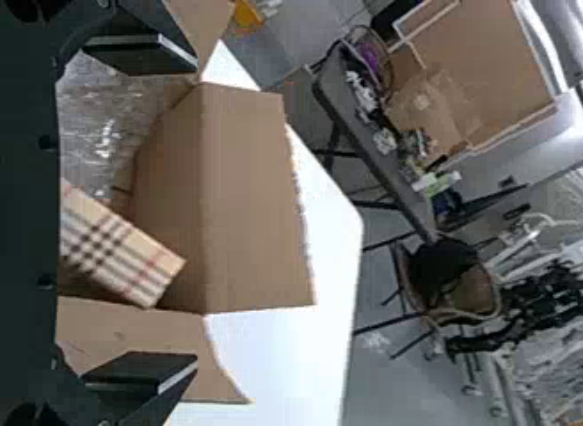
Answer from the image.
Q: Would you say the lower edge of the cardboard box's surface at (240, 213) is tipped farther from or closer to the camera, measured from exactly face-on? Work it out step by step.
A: Normal (right, down, forward): [0.53, -0.55, -0.65]
Result: closer to the camera
